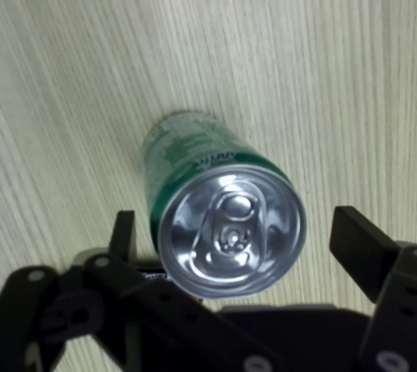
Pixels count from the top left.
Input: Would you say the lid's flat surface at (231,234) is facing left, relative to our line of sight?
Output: nope
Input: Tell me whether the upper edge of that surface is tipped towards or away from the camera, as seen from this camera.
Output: towards
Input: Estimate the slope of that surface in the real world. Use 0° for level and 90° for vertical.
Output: 8 degrees
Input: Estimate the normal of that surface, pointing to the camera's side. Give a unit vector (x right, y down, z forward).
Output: [0.19, 0.24, -0.95]
